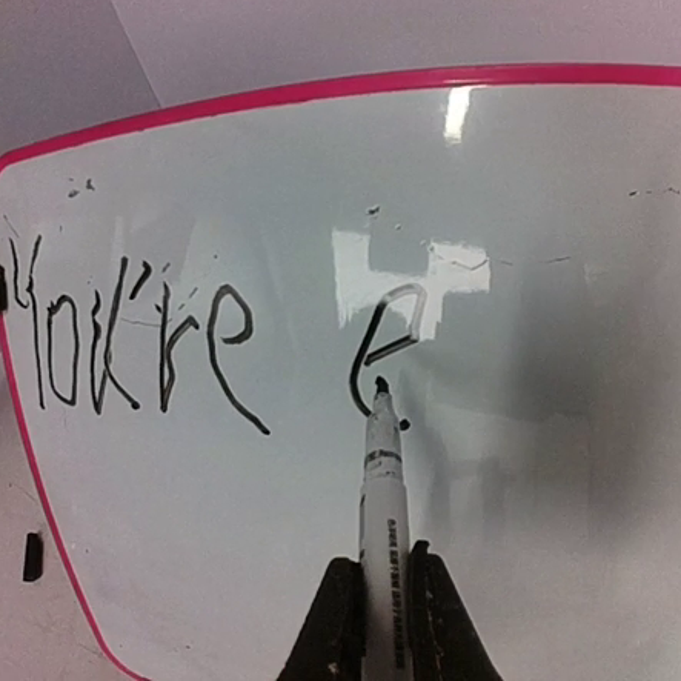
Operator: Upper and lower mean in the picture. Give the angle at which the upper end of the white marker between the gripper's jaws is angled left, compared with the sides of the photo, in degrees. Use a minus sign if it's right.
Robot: 0
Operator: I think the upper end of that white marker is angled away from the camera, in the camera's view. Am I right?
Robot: Yes
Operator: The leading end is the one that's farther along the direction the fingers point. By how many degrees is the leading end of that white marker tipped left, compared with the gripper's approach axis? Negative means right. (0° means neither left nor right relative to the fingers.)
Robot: 0
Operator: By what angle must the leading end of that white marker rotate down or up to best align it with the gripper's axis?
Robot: Turn it up by 2 degrees
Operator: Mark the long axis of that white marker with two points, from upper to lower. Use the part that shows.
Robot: x=383, y=378 and x=386, y=680
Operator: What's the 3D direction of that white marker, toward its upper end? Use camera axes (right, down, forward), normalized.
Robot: [0.07, -0.45, 0.89]
